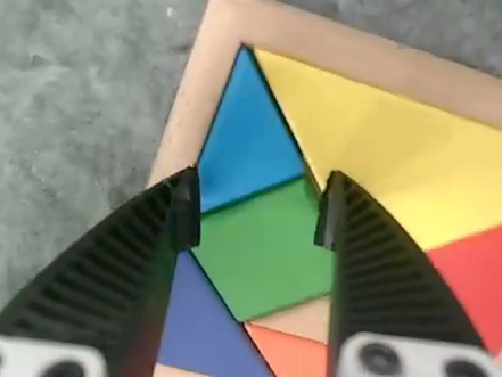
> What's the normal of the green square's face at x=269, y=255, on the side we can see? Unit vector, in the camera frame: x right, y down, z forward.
x=-0.01, y=0.56, z=-0.83
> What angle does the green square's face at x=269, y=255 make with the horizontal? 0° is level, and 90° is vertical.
1°
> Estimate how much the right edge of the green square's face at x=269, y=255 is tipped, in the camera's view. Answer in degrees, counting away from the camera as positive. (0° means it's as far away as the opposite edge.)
1
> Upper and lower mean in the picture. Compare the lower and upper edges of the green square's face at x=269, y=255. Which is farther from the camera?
Lower
